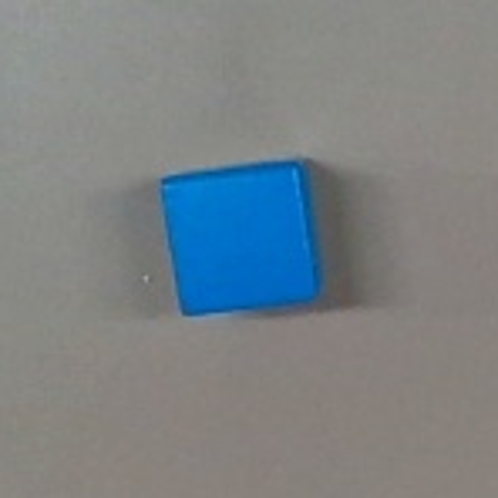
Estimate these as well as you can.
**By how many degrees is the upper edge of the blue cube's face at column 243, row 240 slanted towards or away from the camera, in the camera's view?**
towards by 6 degrees

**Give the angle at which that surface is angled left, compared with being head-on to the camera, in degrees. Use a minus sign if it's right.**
9

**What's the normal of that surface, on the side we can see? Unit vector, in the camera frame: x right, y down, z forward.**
x=-0.16, y=0.12, z=-0.98

